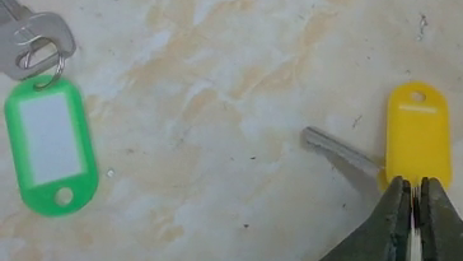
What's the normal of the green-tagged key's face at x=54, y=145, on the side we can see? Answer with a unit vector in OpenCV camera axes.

(-0.17, -0.28, -0.95)

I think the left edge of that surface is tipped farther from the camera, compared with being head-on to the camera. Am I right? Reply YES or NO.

YES

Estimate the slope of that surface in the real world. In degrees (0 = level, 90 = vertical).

2°

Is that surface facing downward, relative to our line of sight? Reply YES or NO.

NO

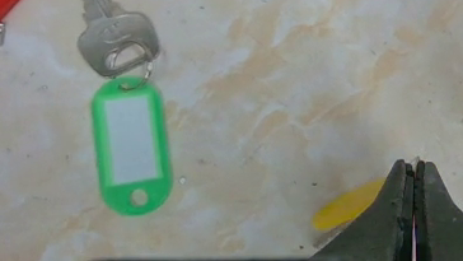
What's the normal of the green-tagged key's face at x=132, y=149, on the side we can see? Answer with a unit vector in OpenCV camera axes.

(-0.07, -0.15, -0.99)

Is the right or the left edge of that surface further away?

Left

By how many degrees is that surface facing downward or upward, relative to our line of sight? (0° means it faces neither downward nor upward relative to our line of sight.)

7° up

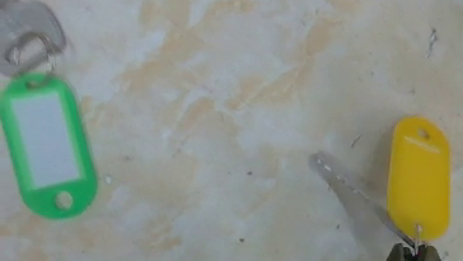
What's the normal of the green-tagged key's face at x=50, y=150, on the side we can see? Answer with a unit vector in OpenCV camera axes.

(-0.17, -0.19, -0.97)

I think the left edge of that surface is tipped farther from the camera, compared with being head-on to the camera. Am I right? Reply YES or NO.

YES

